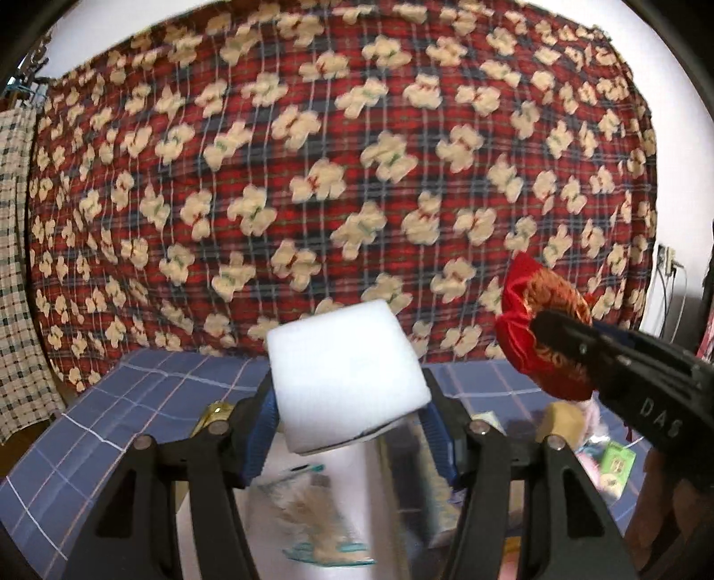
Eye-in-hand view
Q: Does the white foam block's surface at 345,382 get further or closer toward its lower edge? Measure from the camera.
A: Closer
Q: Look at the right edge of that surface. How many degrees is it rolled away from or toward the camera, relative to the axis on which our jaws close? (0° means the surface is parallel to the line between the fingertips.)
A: 0 deg
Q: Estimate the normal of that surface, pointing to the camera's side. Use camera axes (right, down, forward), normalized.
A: [0.03, -0.66, -0.75]
